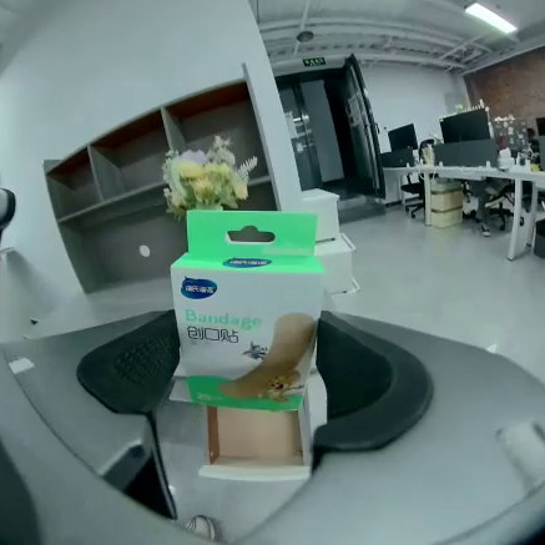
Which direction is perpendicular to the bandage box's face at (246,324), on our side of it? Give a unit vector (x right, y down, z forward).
(0.08, 0.37, -0.93)
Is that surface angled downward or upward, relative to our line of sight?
Downward
